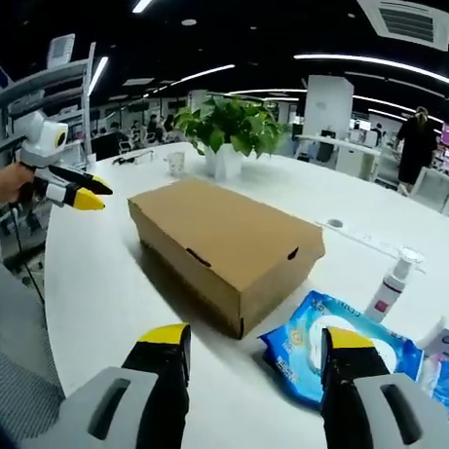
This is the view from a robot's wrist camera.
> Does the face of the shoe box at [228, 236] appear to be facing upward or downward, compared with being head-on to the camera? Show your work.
Normal (right, down, forward): [-0.03, -0.86, -0.51]
Result: upward
